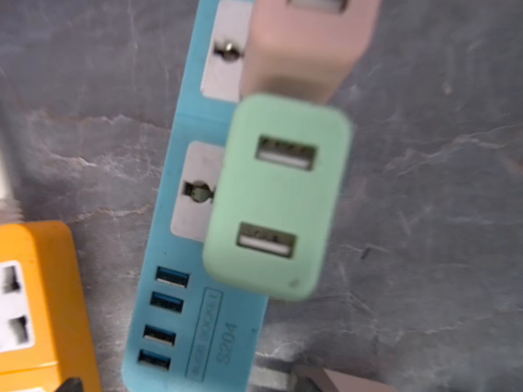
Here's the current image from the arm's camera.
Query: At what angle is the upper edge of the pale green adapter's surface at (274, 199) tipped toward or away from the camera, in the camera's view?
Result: 3° away
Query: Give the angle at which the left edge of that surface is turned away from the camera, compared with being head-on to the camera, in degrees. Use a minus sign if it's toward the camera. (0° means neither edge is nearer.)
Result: -10
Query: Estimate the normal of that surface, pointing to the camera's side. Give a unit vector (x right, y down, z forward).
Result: (0.13, -0.07, -0.99)
